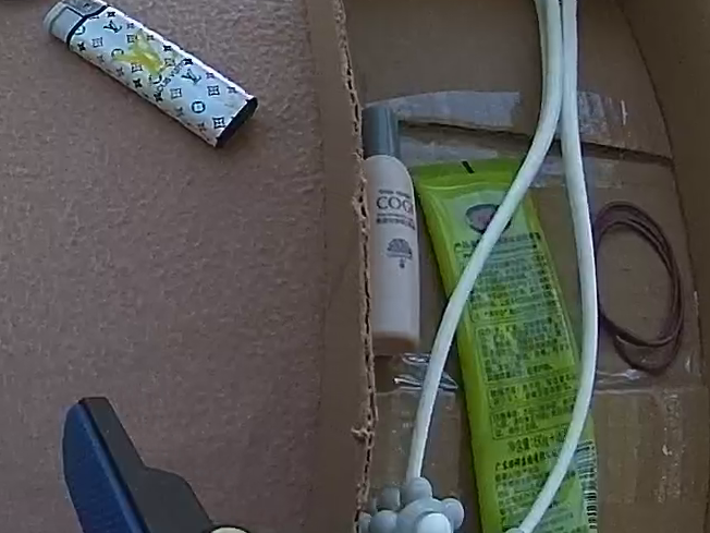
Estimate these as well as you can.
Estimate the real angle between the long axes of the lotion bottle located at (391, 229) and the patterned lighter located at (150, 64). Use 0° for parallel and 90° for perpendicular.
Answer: 51 degrees.
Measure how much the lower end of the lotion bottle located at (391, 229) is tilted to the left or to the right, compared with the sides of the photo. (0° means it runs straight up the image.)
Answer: 5 degrees right.
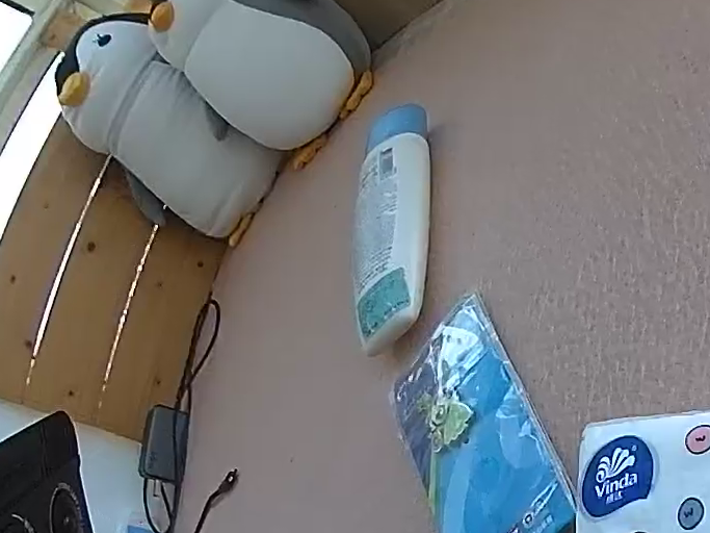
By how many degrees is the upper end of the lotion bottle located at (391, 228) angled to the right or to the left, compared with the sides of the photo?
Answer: 3 degrees right.
